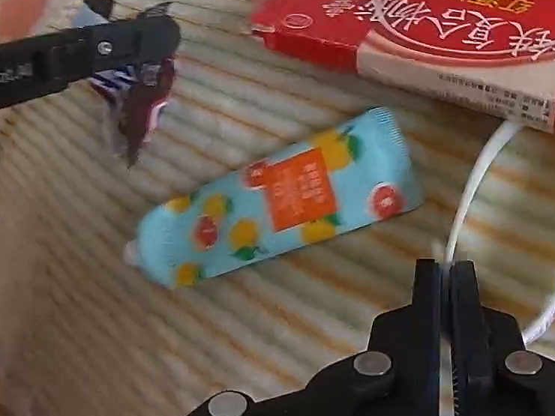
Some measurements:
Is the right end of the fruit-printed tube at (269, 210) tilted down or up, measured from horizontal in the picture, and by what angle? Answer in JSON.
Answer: {"direction": "up", "degrees": 22}
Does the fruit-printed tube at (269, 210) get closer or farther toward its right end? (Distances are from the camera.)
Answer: Closer
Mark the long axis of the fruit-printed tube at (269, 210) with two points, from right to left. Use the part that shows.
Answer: (409, 154) and (131, 265)
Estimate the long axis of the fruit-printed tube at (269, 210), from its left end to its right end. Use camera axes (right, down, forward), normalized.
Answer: x=0.89, y=-0.36, z=-0.27
